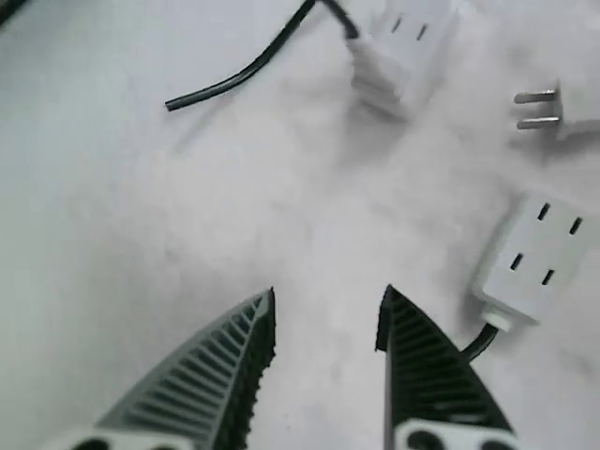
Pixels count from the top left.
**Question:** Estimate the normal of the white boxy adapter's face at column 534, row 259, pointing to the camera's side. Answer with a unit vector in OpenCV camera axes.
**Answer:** [-0.20, -0.08, -0.98]

